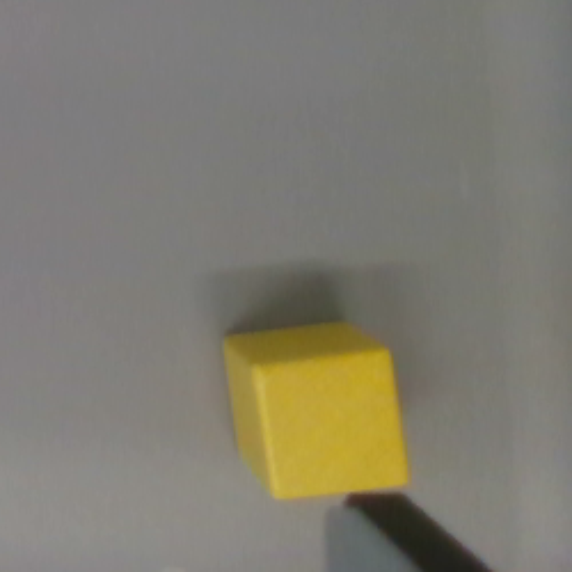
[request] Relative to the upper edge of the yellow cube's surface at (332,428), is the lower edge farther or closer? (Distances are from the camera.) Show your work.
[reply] Normal (right, down, forward): x=0.29, y=0.19, z=-0.94
Result: farther
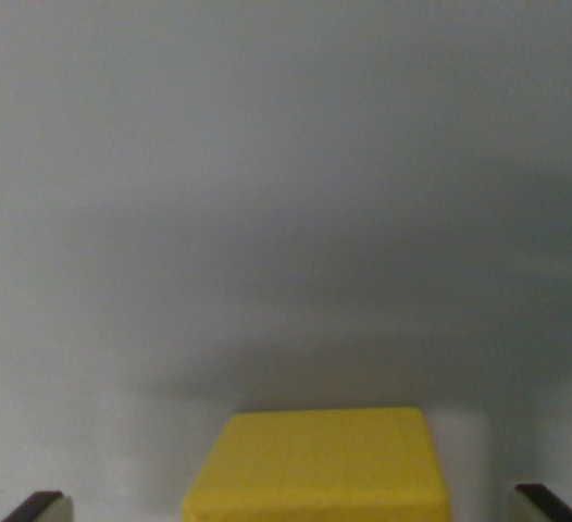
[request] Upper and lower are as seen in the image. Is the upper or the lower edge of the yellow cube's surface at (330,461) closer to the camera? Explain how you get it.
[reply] Normal (right, down, forward): x=-0.08, y=-0.99, z=-0.14
Result: lower
